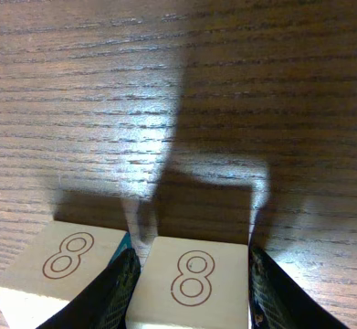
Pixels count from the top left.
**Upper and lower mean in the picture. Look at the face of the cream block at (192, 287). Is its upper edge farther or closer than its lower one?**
Farther

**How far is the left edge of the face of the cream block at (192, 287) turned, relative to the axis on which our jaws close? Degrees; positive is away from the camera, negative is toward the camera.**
2

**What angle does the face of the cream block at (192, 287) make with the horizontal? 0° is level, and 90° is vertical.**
87 degrees

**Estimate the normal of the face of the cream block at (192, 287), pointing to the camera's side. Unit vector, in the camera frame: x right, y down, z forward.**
(-0.05, -0.85, -0.53)

